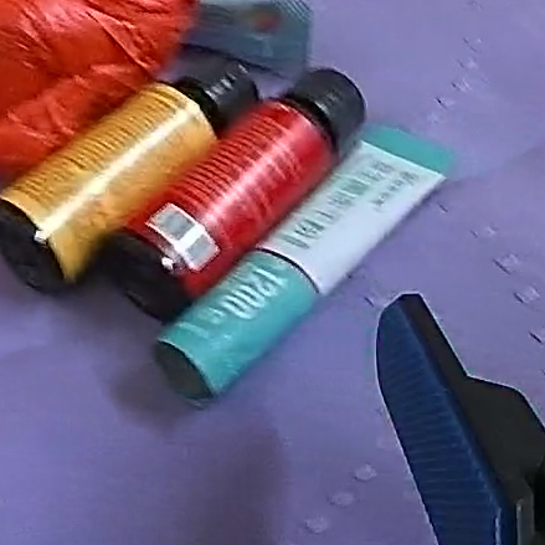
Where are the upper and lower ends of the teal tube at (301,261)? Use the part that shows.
(424,129) and (173,388)
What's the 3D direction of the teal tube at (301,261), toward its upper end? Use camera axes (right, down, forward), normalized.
x=0.57, y=-0.57, z=0.59
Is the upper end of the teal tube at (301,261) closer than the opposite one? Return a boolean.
False
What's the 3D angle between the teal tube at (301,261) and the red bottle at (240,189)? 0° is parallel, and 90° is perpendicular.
6°
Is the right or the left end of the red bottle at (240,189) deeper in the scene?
The right end
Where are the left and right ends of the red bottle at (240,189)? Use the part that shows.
(126,296) and (352,81)
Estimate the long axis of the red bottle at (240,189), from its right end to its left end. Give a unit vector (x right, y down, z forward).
x=-0.58, y=0.63, z=-0.51
